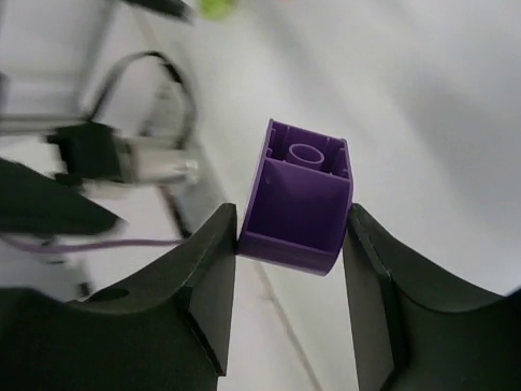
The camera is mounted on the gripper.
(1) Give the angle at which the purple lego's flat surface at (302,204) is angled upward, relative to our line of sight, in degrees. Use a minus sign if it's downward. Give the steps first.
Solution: Normal (right, down, forward): [-0.03, 0.12, -0.99]
Result: -8
